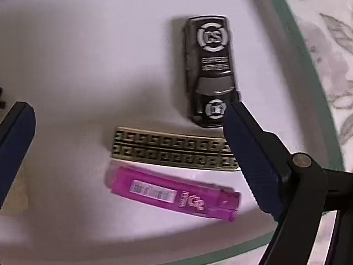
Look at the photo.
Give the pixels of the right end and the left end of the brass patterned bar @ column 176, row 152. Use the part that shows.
column 240, row 159 and column 112, row 140
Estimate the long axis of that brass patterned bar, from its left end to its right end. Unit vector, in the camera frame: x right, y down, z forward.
(0.99, 0.16, 0.01)
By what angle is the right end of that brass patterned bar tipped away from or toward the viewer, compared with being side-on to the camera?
away from the viewer by 2°
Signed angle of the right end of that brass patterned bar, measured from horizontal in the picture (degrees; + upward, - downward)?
-8
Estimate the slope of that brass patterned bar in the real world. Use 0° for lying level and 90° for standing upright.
0°
